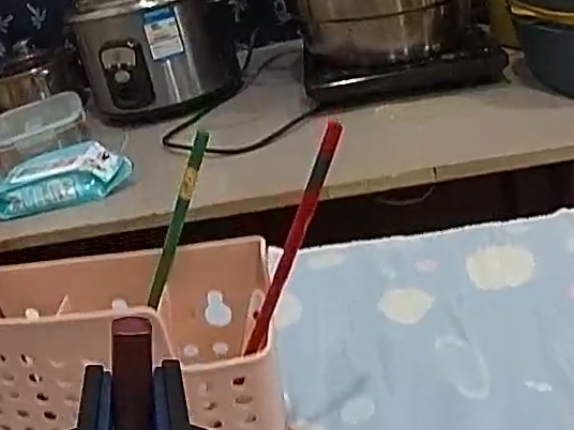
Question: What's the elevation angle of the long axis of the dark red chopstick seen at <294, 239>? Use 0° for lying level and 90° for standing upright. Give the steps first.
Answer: Ends: lower <248, 357>; upper <337, 120>
Axis, upper to lower (right, down, forward): [-0.35, 0.93, 0.09]
Up: [-0.16, -0.87, -0.47]
Result: 53°

